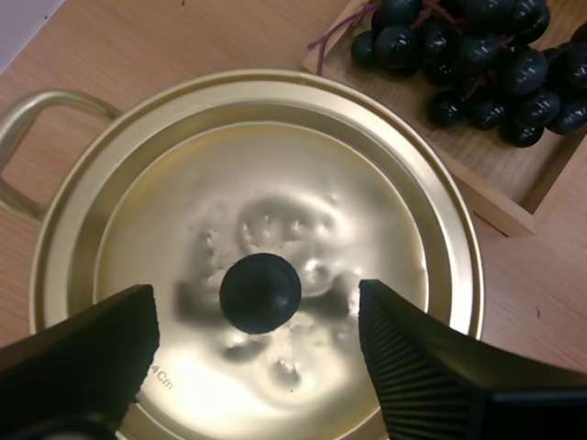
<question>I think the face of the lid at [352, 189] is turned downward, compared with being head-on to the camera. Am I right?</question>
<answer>No</answer>
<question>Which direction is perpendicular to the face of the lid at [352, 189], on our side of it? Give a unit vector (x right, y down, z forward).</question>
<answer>[0.05, -0.12, -0.99]</answer>
